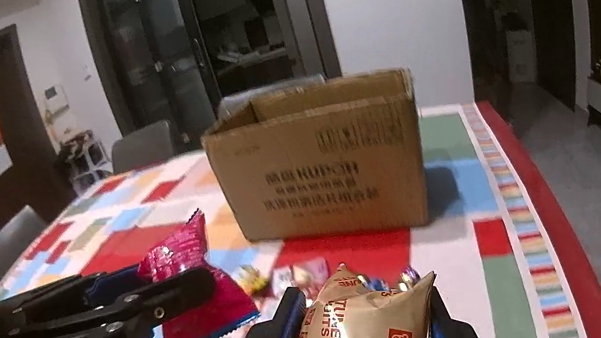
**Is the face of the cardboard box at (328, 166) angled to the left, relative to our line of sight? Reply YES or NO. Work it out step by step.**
Normal (right, down, forward): [-0.26, 0.50, -0.82]
Result: YES

